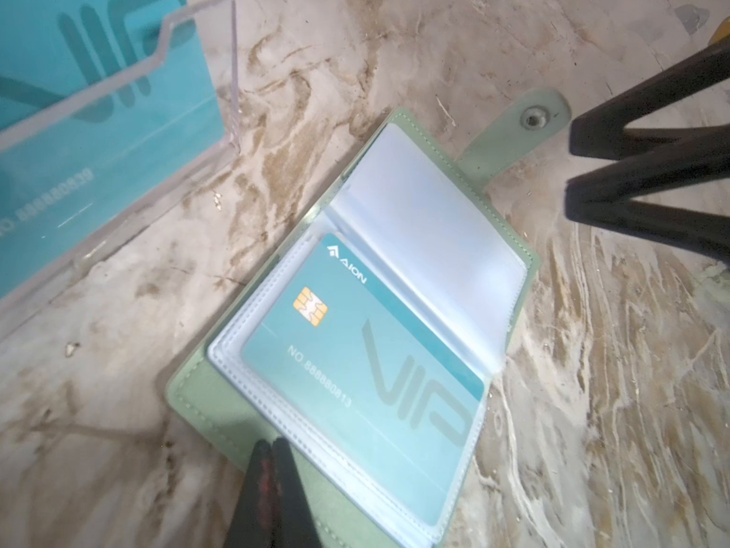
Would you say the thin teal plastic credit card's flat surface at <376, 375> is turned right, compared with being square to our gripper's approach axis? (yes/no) yes
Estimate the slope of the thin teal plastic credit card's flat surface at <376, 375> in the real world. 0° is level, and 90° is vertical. 1 degree
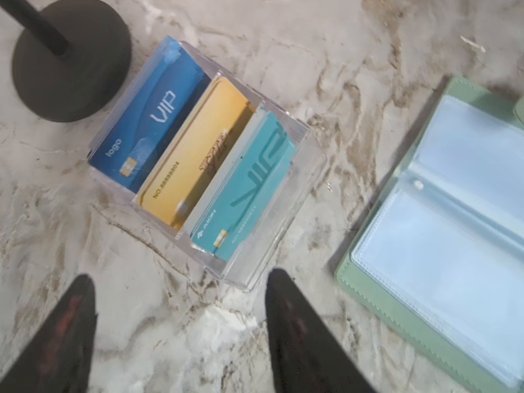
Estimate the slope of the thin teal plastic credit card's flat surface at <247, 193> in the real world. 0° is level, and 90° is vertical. 41 degrees
